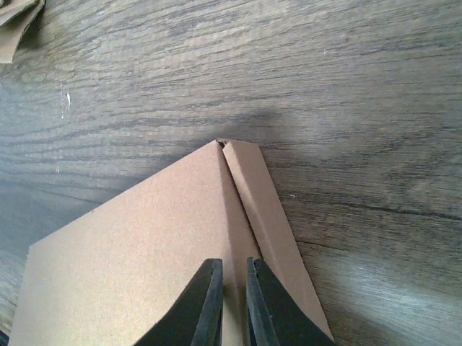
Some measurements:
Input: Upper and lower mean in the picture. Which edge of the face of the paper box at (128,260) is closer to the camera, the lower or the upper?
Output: lower
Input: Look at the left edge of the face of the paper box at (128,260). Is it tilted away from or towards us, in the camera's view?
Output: away
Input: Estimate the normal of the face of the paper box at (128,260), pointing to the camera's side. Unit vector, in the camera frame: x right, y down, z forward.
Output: [-0.62, -0.27, -0.74]
